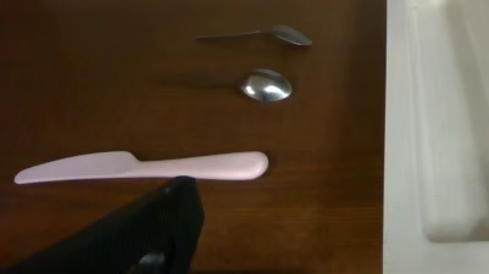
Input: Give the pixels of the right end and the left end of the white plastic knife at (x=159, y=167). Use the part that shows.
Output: (x=267, y=167) and (x=18, y=168)
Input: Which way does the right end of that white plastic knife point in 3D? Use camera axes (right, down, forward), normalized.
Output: [0.92, 0.02, -0.40]
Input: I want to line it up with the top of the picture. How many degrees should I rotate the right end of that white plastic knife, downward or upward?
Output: 0 degrees
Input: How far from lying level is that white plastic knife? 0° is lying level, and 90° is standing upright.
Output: 0 degrees
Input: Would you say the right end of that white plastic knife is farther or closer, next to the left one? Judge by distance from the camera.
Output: Closer
